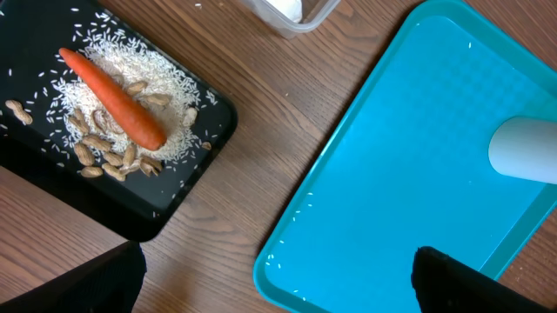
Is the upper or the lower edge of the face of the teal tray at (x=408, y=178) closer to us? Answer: the upper edge
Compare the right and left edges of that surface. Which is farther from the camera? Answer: the right edge
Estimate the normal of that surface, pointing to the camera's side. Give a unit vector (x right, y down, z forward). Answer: [0.07, 0.20, -0.98]
